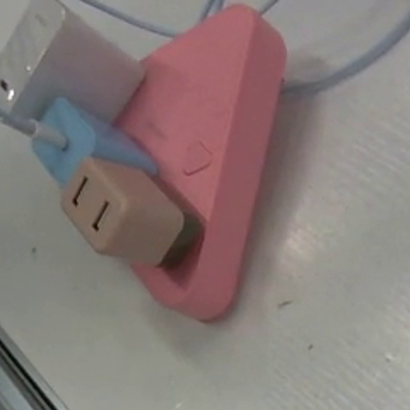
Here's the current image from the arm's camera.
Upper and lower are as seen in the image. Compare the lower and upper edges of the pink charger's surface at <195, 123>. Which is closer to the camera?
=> Lower
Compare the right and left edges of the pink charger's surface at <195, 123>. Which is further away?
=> Left
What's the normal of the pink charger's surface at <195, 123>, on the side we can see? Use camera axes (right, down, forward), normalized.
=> [-0.56, -0.34, -0.75]
